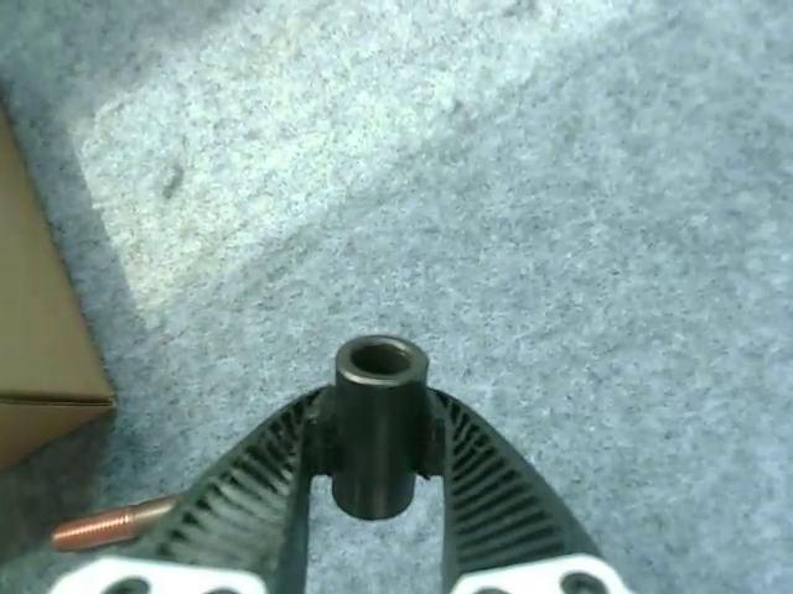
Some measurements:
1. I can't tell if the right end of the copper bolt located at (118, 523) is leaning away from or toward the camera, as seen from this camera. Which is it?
Toward
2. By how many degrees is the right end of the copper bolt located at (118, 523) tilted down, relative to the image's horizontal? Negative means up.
-17
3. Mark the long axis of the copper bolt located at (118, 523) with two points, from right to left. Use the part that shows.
(180, 504) and (52, 544)
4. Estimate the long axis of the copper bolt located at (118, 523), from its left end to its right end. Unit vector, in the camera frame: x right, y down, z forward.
[0.92, -0.34, -0.18]
